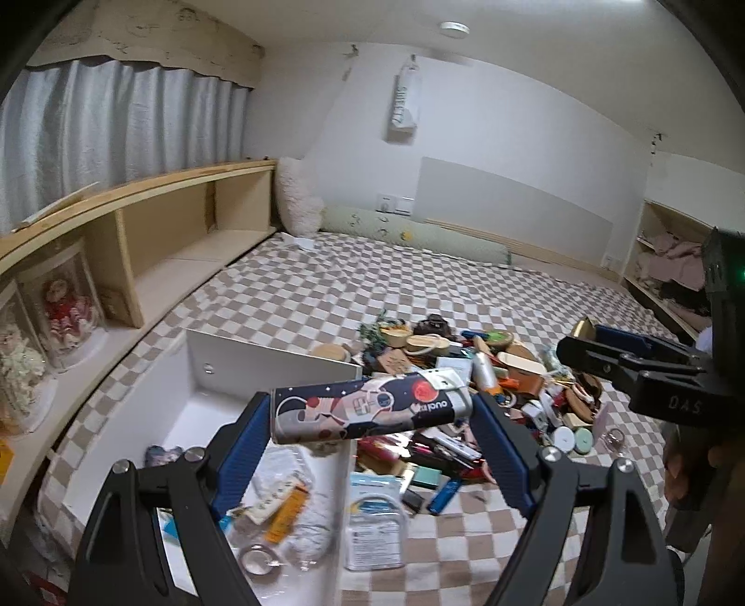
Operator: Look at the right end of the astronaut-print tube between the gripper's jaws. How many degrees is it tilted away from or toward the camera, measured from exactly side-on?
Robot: away by 5°
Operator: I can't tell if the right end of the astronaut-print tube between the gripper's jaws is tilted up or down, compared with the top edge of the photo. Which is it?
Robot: up
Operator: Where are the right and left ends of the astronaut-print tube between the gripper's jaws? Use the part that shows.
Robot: 469,390 and 270,419
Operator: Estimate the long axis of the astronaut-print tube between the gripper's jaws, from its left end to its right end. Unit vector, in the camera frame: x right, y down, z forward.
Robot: [0.98, -0.11, 0.14]
